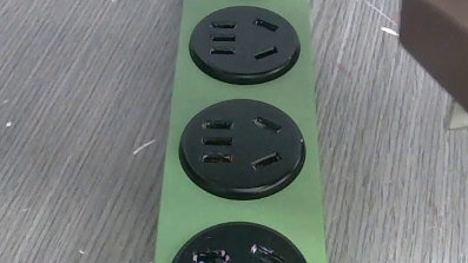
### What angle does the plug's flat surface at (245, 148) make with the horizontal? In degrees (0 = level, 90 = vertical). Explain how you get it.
Normal (right, down, forward): (0.02, -0.69, -0.73)
Up: (0.05, -0.68, -0.73)
Result: 2 deg

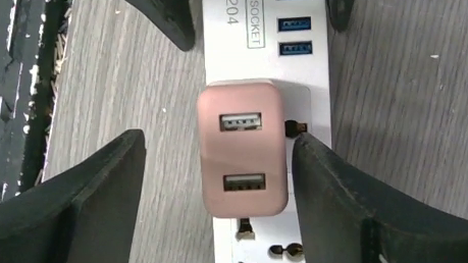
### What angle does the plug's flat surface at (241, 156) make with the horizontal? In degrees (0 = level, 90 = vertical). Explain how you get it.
Normal (right, down, forward): (-0.05, 0.14, -0.99)
Up: (-0.15, 0.14, -0.98)
Result: 6 deg

